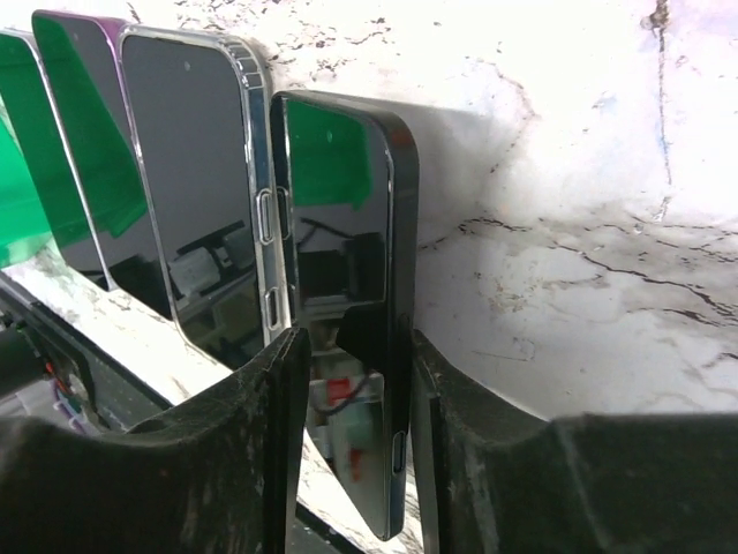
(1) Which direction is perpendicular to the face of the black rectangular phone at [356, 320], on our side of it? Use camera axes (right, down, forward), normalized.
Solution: (-0.72, 0.26, -0.65)
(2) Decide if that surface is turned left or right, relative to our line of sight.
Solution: Left
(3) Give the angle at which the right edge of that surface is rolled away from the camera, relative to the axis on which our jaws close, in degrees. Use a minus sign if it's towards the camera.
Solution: -45
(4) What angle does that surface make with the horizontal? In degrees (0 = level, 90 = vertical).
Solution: 11°
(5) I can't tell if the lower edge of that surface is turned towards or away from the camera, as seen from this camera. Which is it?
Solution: Away
